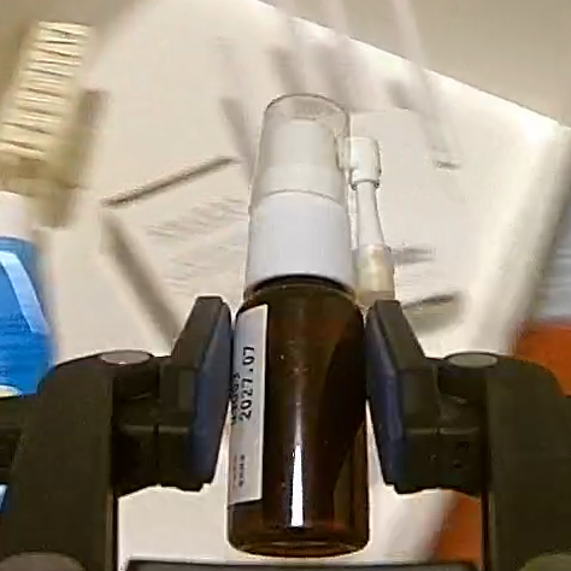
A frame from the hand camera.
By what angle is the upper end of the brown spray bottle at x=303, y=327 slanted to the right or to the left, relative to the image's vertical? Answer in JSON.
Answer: {"direction": "right", "degrees": 2}
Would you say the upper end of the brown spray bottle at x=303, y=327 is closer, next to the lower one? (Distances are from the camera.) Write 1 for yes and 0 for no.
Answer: 0
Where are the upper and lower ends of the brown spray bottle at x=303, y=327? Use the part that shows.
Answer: x=309, y=95 and x=296, y=557
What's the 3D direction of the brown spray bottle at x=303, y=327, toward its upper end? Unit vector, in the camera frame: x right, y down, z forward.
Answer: x=0.04, y=-0.81, z=0.59
